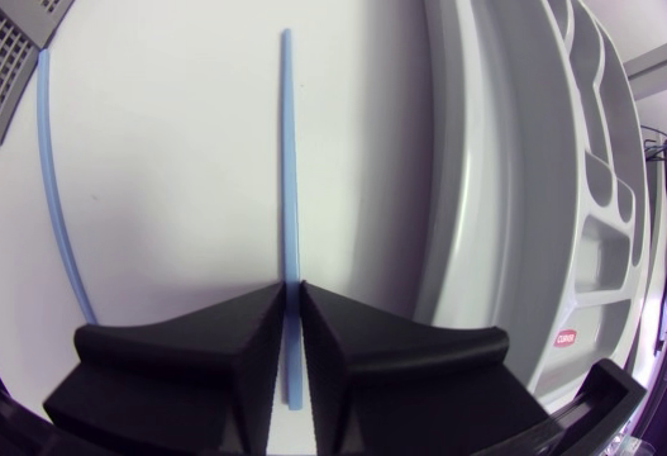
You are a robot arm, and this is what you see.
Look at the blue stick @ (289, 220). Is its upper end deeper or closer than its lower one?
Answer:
Deeper
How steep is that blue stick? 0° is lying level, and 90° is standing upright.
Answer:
3°
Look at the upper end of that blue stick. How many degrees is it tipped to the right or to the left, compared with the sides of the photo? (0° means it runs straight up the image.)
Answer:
Left by 1°
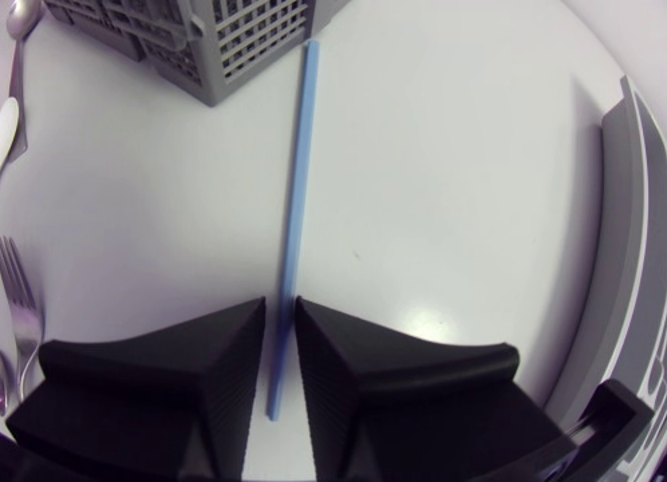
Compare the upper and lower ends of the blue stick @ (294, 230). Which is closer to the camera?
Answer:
Lower
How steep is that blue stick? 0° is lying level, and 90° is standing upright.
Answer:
0°
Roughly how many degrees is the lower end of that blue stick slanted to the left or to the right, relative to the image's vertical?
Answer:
Left by 6°
